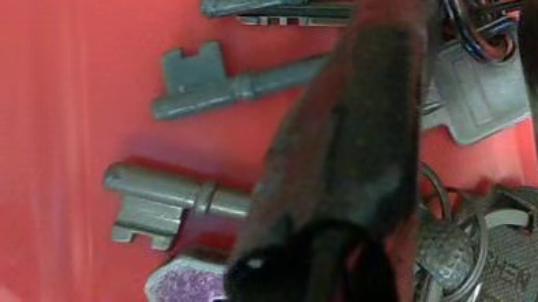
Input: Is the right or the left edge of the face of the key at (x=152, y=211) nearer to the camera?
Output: right
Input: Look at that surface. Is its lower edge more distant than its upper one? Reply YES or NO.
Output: YES
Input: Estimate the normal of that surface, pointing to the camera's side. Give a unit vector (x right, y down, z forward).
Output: x=-0.24, y=0.29, z=-0.93
